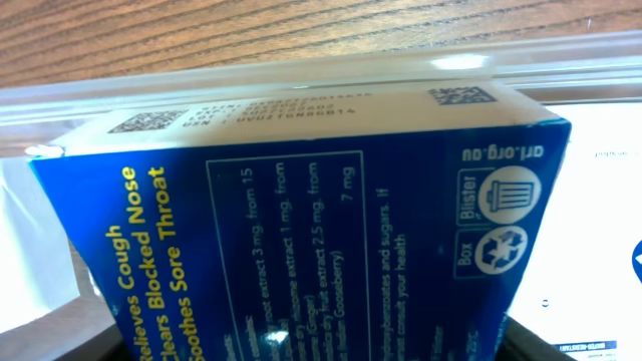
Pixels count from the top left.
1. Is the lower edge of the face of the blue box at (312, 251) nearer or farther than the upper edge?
farther
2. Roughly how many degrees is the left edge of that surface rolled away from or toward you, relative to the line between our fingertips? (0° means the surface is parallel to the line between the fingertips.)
2° away from me
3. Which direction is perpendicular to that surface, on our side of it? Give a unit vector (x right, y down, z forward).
[-0.04, 0.35, -0.93]
